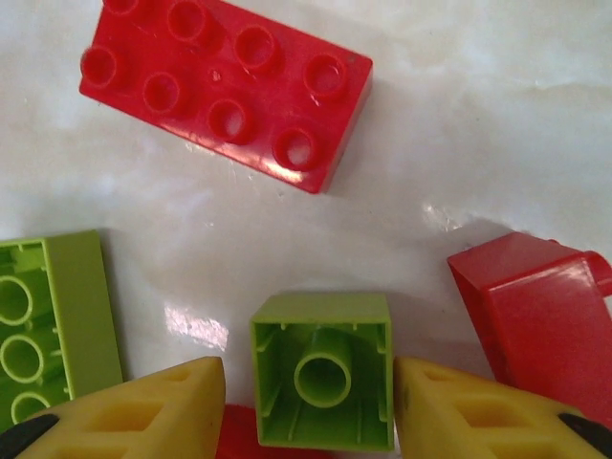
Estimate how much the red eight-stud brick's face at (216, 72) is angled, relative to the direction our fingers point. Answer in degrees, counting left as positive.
9
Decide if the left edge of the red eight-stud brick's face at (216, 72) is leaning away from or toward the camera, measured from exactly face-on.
Away from the camera
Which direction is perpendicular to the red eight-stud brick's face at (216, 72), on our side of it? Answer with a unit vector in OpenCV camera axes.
[-0.14, 0.10, -0.99]
